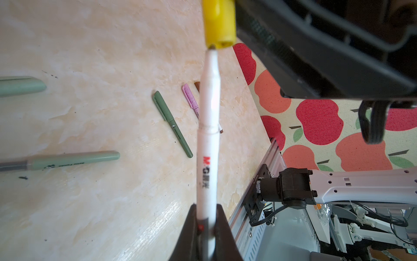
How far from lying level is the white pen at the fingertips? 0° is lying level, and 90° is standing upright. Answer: 26 degrees
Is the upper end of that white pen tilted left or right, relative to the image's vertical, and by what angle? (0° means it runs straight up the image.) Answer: 2 degrees right
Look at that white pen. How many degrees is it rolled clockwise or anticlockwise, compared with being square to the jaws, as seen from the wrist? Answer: 2 degrees clockwise
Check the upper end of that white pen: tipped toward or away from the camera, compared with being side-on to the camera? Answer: toward the camera
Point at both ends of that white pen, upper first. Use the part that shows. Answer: (211,48) and (204,260)
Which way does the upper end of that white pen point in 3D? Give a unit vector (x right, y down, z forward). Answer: x=0.03, y=-0.97, z=-0.26
